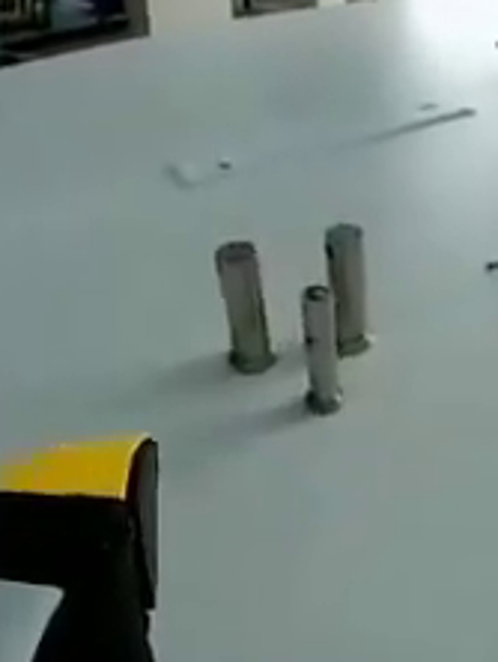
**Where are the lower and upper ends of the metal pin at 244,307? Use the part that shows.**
255,372 and 234,242

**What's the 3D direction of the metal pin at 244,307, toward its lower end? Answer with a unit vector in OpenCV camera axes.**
[0.13, 0.79, 0.60]

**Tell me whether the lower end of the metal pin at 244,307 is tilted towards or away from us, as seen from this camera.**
Away

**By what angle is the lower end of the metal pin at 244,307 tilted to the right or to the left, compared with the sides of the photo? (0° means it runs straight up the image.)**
Right by 9 degrees

